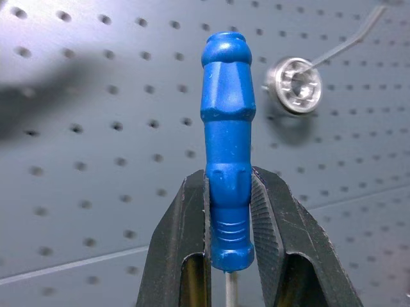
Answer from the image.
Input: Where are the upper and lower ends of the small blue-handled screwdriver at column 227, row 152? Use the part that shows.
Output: column 226, row 32 and column 228, row 273
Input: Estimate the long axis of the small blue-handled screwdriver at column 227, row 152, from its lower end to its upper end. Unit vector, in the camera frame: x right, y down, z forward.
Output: [-0.01, -1.00, 0.00]
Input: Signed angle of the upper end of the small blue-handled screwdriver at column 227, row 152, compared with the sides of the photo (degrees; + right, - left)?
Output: -1
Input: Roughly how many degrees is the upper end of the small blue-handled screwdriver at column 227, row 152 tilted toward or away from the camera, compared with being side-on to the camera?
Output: 0 degrees
